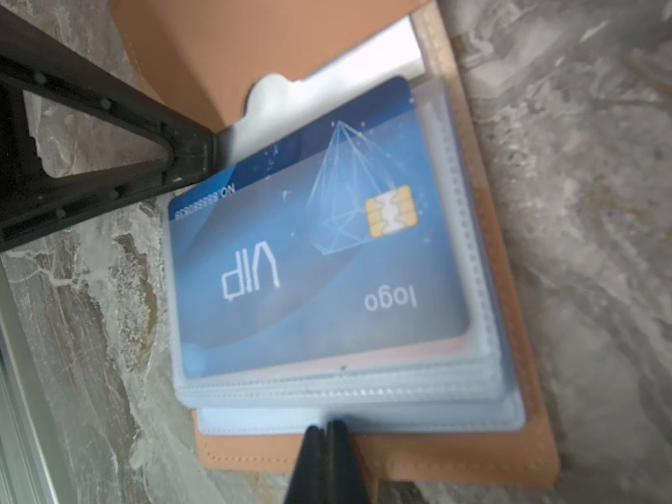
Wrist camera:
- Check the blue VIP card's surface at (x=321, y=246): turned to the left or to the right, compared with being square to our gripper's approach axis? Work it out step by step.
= Normal (right, down, forward): (-0.49, -0.05, -0.87)
Fingers: (-0.04, -0.49, 0.87)
Result: Left
